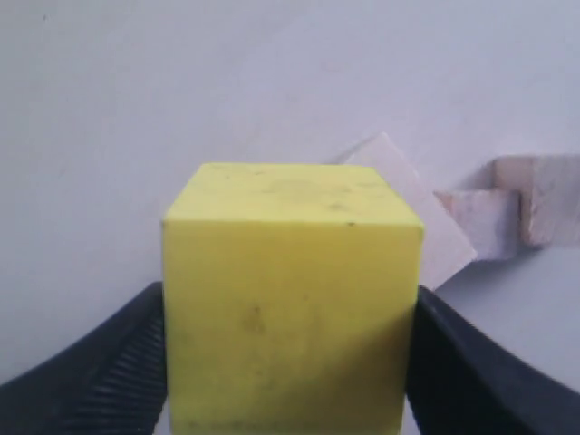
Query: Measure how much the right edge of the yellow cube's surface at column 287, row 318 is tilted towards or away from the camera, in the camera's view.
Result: away by 4 degrees
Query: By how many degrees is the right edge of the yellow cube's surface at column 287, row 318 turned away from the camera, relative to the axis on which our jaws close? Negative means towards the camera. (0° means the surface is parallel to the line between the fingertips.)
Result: 3
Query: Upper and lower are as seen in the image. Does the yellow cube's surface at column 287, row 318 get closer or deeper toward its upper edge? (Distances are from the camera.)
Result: closer
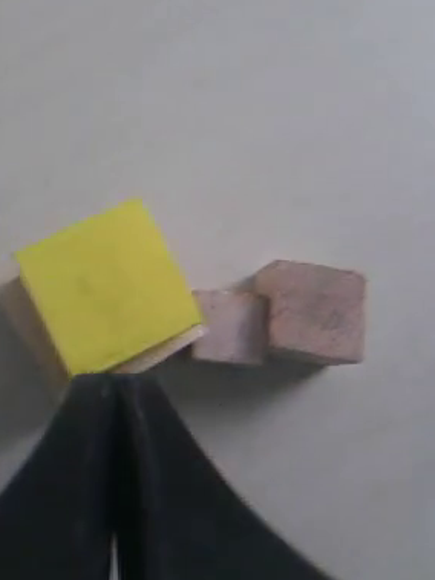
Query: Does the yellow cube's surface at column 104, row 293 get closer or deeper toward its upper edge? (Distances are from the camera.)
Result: deeper
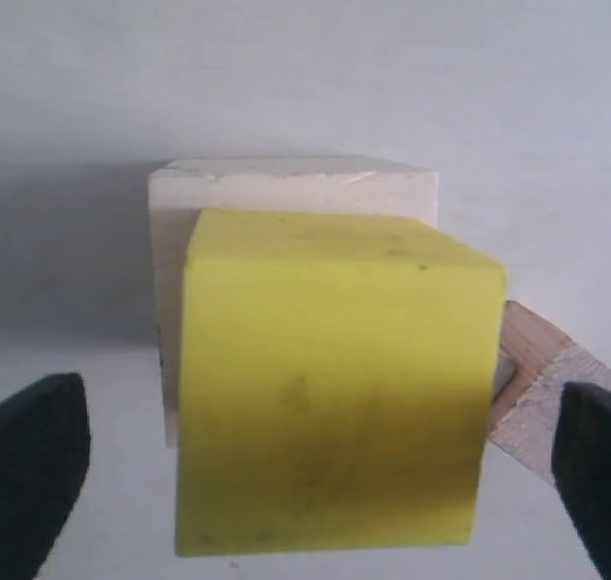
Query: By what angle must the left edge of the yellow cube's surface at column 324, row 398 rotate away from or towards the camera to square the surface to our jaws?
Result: turn it away from the camera by 8 degrees
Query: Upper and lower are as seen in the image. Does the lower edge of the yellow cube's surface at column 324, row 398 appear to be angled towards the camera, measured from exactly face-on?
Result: no
